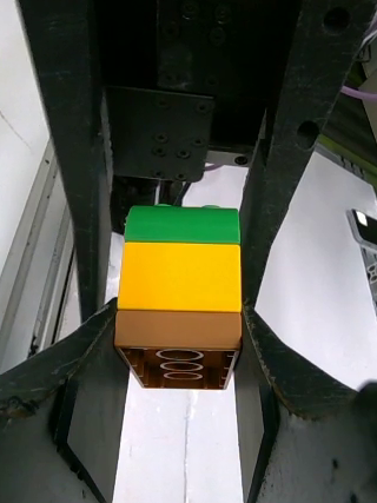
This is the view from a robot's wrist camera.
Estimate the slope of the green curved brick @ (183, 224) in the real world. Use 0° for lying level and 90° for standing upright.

32°

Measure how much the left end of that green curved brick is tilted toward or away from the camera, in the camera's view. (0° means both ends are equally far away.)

2° away from the camera

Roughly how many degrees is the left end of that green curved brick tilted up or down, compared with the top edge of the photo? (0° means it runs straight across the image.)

1° up

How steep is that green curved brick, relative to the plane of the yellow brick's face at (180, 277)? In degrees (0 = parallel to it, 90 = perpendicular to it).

0°

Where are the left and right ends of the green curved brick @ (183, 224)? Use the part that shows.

(125, 223) and (240, 225)

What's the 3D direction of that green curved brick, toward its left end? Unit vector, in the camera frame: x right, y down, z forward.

x=-1.00, y=-0.02, z=0.02

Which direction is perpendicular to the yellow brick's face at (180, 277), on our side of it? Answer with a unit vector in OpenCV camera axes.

x=-0.01, y=-0.46, z=-0.89

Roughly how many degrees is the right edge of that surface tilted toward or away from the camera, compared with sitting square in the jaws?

1° away from the camera

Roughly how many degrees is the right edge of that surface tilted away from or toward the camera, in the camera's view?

2° toward the camera

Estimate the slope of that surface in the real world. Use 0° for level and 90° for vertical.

33°

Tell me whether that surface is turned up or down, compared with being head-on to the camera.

up

